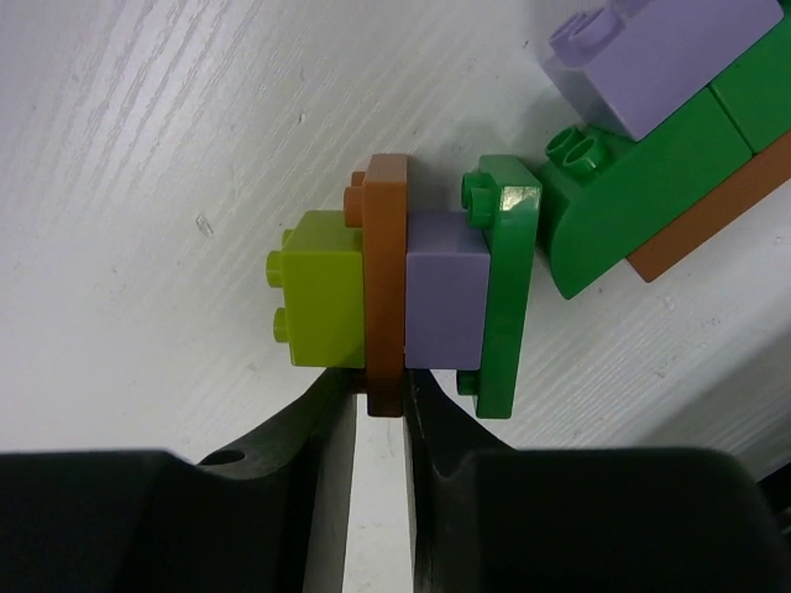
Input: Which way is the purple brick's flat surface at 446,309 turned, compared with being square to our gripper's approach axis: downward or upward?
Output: Up
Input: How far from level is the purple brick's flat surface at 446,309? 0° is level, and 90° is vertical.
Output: 1 deg
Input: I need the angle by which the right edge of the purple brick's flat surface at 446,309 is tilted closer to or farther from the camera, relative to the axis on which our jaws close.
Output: Closer by 1 deg
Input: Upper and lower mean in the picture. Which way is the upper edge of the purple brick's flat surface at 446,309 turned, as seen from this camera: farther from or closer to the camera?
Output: Closer
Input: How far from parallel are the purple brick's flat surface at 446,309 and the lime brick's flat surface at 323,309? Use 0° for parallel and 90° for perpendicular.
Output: 2 deg
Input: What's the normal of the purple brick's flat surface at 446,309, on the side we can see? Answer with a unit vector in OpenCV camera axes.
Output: [-0.03, 0.43, -0.90]
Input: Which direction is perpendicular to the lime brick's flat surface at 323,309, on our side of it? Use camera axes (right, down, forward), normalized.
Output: [-0.06, 0.42, -0.90]
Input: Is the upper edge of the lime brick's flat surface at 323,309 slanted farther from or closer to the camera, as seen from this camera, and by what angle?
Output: Closer by 27 deg
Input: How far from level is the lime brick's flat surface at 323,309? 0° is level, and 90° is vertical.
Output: 2 deg
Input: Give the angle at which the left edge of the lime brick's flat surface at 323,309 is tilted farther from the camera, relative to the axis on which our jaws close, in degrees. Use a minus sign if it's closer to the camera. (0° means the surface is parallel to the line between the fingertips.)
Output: 3
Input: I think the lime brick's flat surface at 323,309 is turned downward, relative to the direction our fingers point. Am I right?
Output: No
